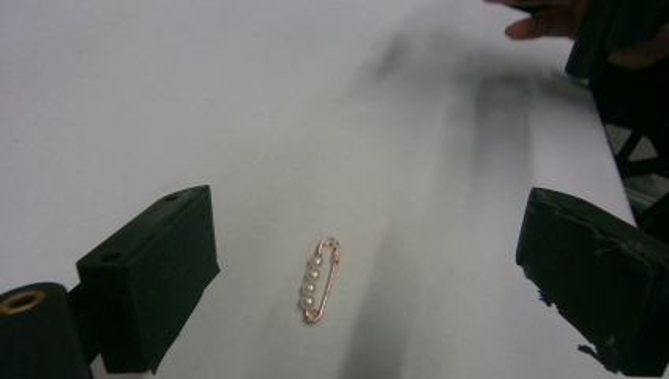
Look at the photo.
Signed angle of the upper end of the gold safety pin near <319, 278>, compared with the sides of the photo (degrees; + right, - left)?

14

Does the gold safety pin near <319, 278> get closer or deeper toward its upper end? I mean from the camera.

deeper

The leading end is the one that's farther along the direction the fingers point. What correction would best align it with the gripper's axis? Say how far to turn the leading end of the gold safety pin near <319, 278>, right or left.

turn it 13 degrees left

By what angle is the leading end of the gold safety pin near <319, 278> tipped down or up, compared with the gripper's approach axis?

29 degrees up

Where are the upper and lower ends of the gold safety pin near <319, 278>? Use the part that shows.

<330, 237> and <308, 322>

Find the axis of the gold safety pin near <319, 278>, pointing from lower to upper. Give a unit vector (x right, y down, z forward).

x=0.20, y=-0.73, z=0.66

